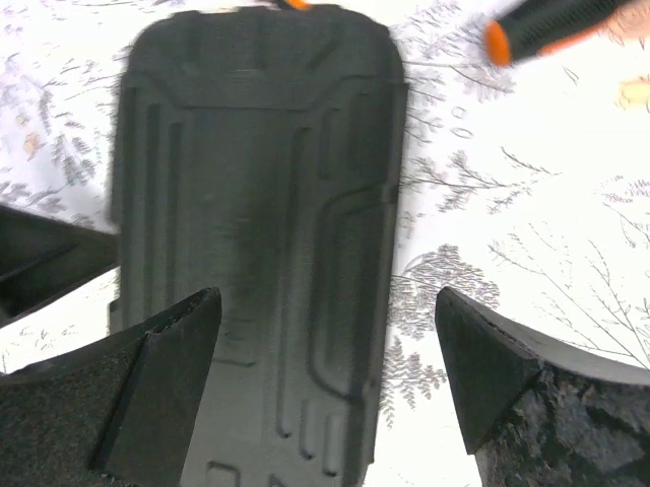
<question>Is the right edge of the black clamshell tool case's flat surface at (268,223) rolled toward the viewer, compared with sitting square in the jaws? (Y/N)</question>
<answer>Y</answer>
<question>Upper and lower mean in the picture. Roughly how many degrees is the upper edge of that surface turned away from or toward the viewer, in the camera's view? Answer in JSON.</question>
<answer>{"direction": "toward", "degrees": 1}</answer>
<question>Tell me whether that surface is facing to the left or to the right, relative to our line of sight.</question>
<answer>left</answer>
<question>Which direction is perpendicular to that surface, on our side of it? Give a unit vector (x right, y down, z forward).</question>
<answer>x=-0.19, y=0.07, z=-0.98</answer>
